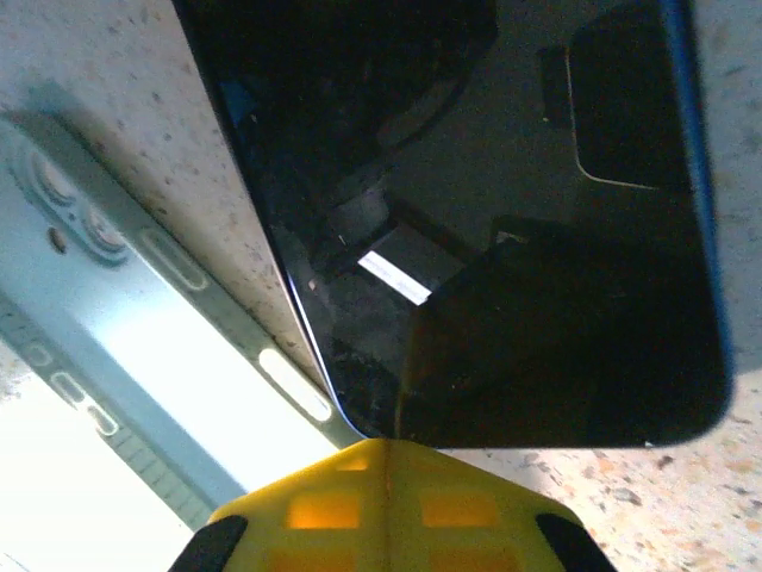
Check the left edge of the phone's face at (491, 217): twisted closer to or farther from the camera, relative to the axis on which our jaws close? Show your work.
Normal (right, down, forward): (-0.34, 0.36, -0.87)
Line between the fingertips: (1.00, -0.01, -0.01)
Result: farther
